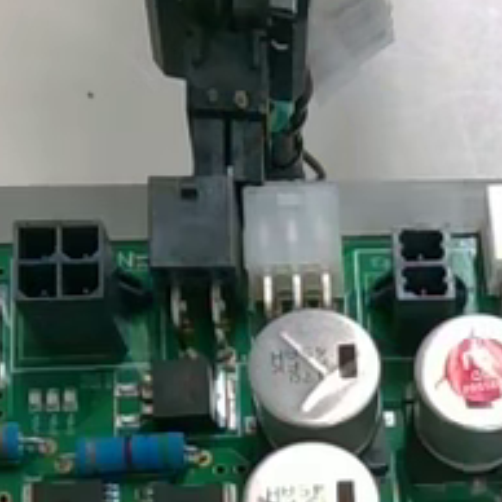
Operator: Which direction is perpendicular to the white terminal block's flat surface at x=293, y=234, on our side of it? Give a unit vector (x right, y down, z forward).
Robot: (-0.04, -0.57, -0.82)
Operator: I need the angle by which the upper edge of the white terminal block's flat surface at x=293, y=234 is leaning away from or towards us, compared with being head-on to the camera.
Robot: 35° away
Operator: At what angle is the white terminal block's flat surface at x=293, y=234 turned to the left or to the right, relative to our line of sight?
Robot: 1° left
